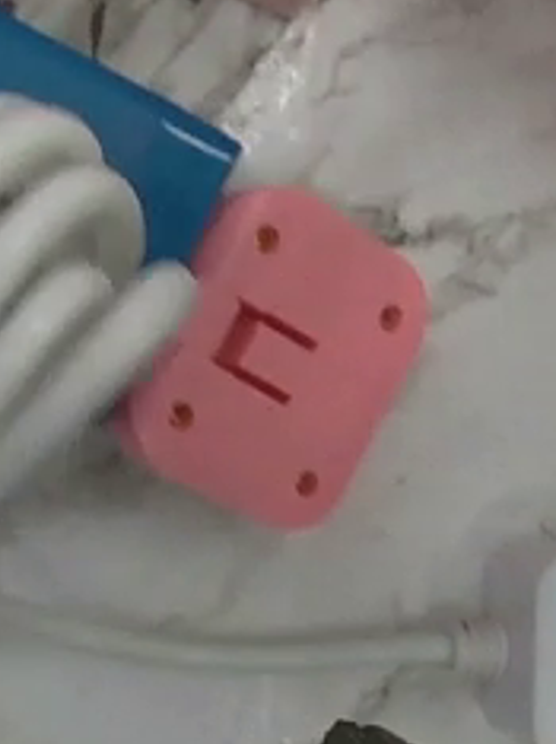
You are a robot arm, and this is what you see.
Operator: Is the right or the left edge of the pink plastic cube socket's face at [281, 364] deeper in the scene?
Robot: right
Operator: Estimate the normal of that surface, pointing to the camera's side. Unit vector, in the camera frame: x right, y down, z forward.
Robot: [0.51, 0.11, -0.85]
